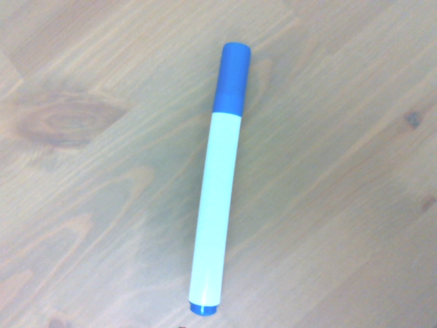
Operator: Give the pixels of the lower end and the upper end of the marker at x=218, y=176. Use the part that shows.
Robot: x=200, y=315 and x=236, y=42
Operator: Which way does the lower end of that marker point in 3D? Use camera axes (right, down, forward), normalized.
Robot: [-0.13, 0.99, -0.07]
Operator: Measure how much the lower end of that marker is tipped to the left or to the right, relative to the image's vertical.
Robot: Left by 8 degrees
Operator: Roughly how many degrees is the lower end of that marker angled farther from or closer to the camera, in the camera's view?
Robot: Closer by 2 degrees
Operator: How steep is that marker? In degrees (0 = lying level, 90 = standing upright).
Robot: 1 degree
